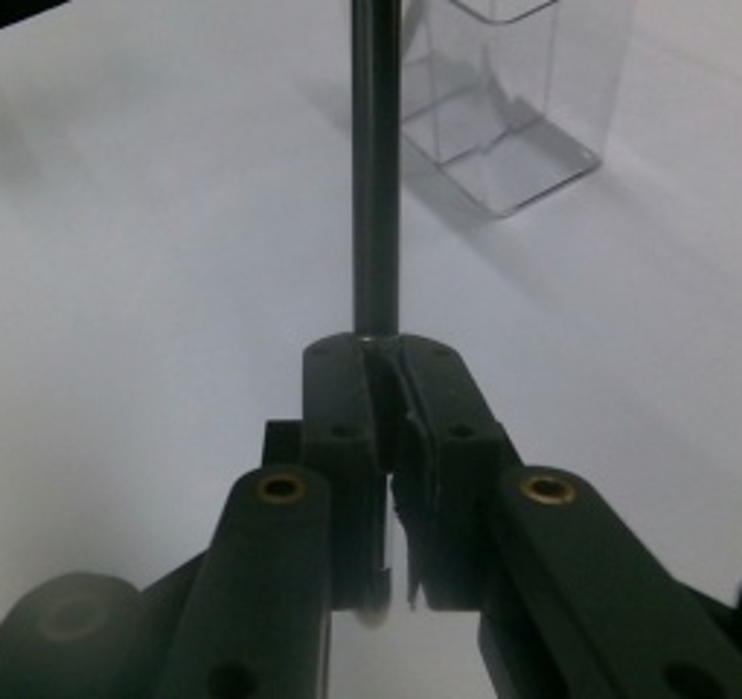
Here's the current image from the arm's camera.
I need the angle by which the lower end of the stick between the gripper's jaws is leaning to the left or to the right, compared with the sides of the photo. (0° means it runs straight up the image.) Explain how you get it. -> Ends: lower column 375, row 333; upper column 378, row 0
Result: 1° left
